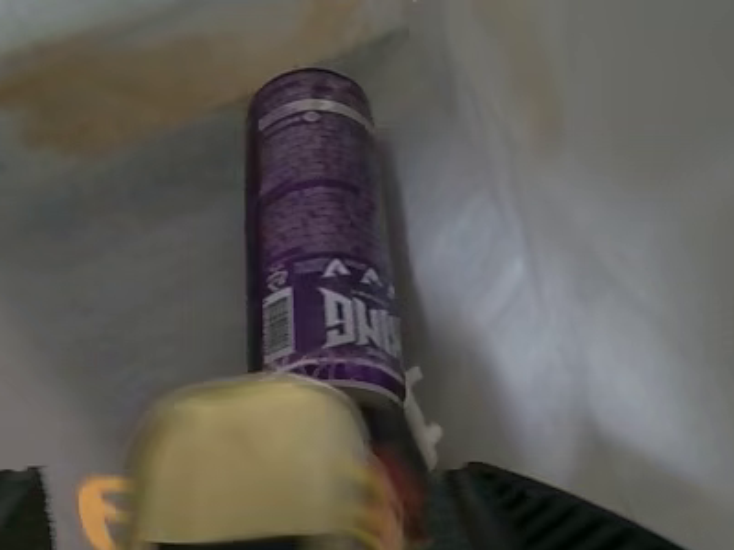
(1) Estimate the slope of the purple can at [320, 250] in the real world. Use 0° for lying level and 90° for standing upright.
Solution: 2°
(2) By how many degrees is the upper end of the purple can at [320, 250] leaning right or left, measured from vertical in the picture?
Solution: left by 8°
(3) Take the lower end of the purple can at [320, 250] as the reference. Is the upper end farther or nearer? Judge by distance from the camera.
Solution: farther
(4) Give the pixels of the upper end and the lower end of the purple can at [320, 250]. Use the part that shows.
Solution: [295, 71] and [343, 412]
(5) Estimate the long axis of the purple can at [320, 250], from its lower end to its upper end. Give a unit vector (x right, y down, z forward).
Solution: (-0.14, -0.76, 0.63)
